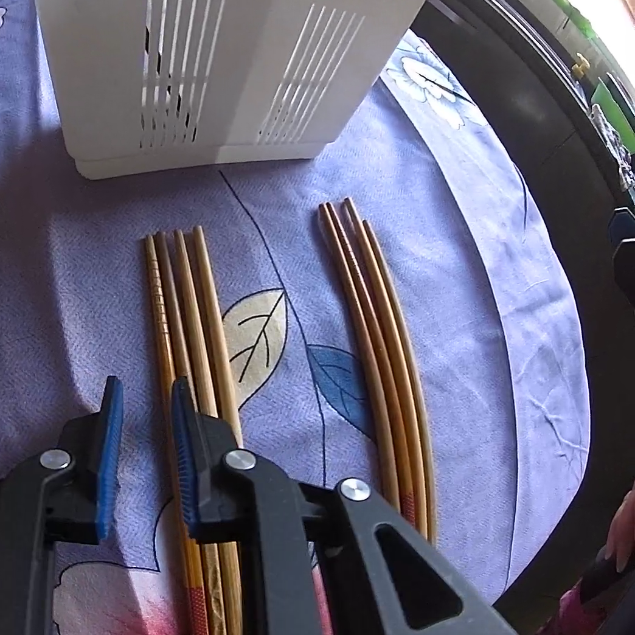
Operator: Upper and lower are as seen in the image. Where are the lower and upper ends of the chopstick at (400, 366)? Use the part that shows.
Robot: (420, 540) and (345, 198)
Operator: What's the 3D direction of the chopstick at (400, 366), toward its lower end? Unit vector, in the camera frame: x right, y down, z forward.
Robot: x=0.26, y=0.95, z=-0.20
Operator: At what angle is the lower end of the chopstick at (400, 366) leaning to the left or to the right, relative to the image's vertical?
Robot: 12 degrees right.
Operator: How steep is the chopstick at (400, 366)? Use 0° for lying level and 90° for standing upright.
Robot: 2 degrees.
